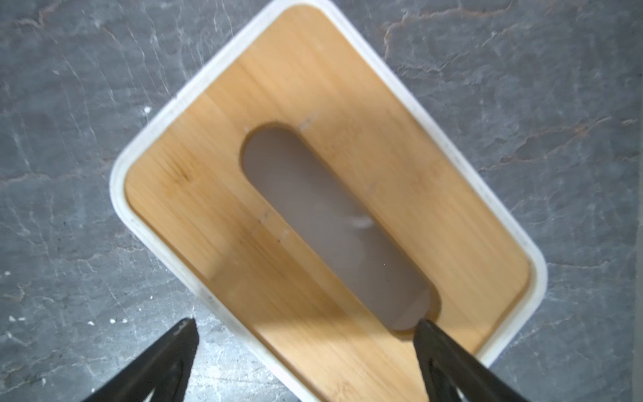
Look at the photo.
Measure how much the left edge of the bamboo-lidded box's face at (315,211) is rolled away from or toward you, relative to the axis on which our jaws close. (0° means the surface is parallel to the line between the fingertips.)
5° toward me
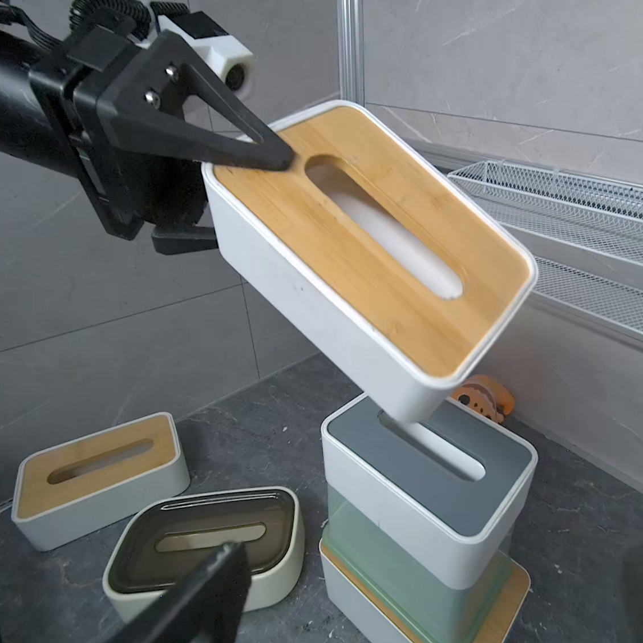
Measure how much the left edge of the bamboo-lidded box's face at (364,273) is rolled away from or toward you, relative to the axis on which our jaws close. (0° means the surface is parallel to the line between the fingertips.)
19° toward me
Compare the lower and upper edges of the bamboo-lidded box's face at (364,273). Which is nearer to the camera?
The lower edge
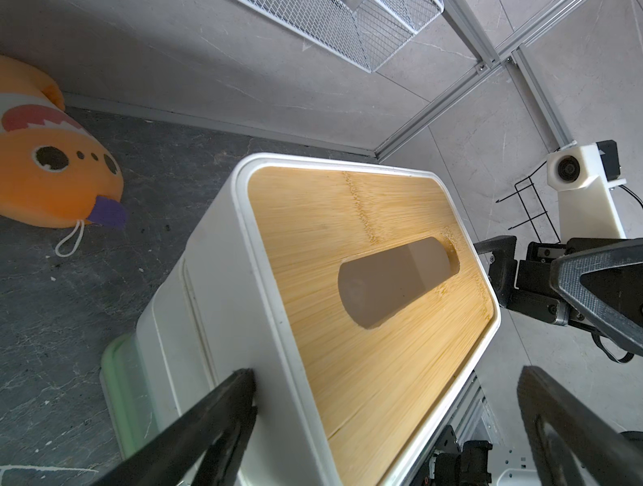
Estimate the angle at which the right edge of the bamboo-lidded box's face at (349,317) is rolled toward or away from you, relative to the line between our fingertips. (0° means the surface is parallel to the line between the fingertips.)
44° away from me
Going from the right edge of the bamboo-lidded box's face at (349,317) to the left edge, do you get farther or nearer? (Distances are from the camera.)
Nearer
